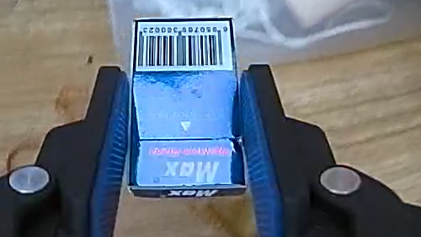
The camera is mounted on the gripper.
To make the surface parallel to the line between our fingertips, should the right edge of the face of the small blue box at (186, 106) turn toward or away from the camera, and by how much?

turn it 2° away from the camera

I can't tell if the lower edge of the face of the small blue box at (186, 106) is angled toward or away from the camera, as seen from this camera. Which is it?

toward the camera

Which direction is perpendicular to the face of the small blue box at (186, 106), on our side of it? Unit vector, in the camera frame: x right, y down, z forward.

[0.01, -0.29, -0.96]

